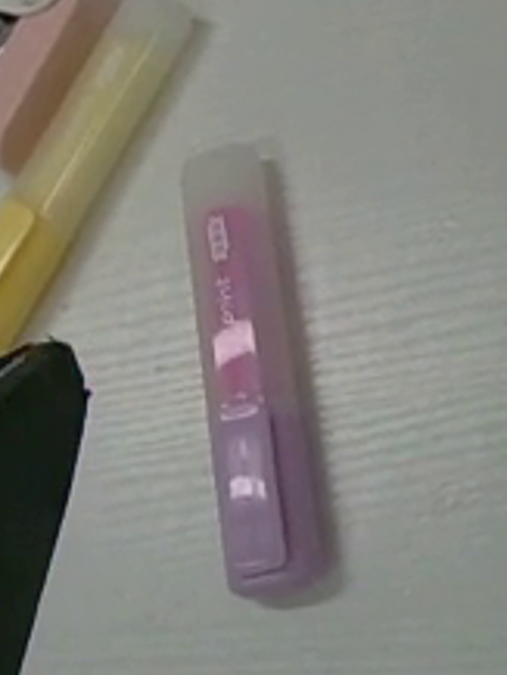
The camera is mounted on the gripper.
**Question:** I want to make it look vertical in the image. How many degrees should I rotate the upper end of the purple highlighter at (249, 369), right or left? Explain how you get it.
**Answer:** Ends: upper (222, 148); lower (278, 599)
Result: turn it 7° right

